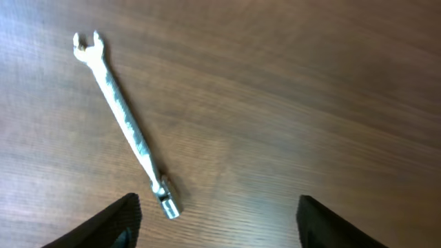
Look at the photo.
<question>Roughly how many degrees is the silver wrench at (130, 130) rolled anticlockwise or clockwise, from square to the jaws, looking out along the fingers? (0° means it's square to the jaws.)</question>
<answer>anticlockwise by 24°</answer>
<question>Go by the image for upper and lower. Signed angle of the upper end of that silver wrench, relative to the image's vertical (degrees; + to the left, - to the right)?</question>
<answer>27</answer>
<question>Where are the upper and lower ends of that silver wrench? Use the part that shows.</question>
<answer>(80, 32) and (176, 217)</answer>
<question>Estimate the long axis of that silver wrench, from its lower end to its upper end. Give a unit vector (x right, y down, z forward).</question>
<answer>(-0.39, -0.90, -0.19)</answer>
